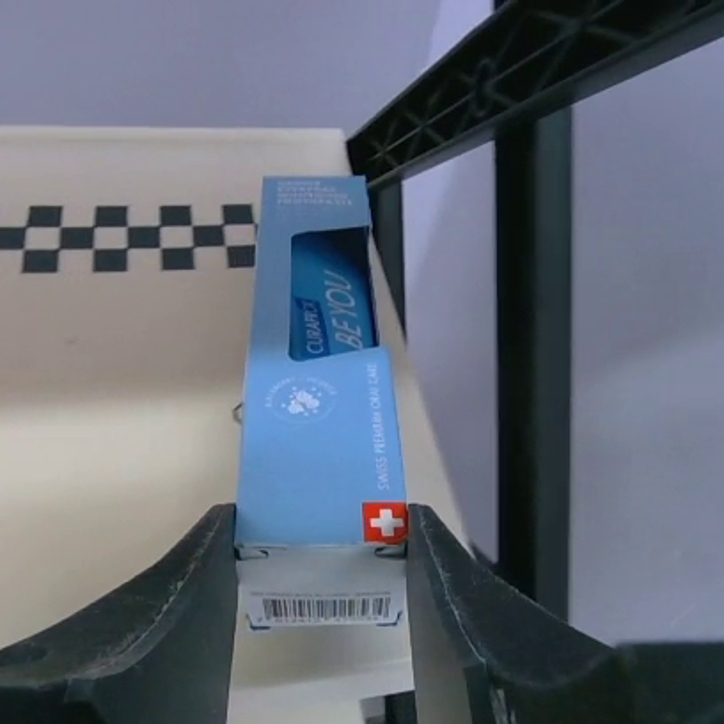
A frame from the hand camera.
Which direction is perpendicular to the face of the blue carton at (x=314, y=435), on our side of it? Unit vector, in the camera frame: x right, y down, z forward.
x=0.03, y=-0.76, z=-0.65
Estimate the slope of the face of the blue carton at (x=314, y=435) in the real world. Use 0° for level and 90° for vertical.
11 degrees
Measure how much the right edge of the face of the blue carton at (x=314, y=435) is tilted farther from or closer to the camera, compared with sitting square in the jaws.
2 degrees farther from the camera
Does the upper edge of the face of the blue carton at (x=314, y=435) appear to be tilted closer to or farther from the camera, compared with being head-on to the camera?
Farther from the camera
